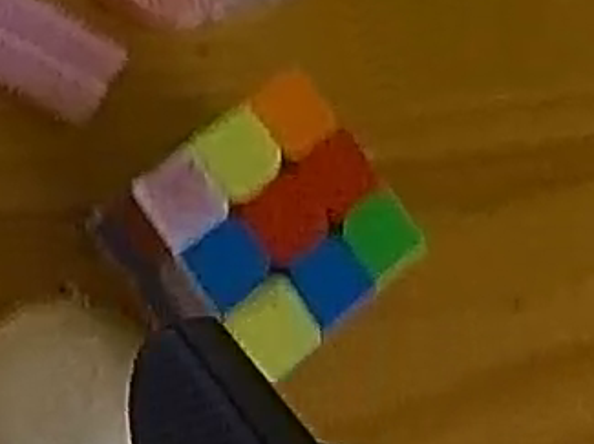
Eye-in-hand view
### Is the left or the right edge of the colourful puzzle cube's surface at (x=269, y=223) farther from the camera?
right

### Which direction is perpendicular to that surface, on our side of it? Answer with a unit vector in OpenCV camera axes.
x=0.38, y=-0.25, z=-0.89

